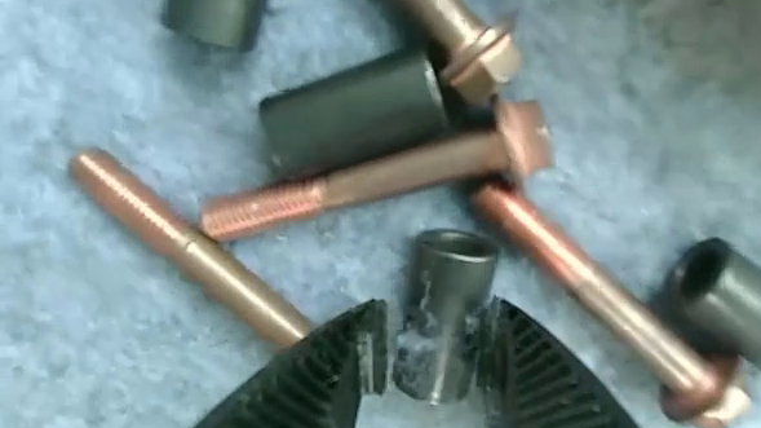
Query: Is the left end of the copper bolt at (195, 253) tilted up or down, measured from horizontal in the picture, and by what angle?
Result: 40° up
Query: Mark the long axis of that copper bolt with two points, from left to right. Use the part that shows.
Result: (76, 155) and (301, 341)
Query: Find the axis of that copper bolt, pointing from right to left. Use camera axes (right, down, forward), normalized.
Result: [-0.75, -0.66, -0.06]
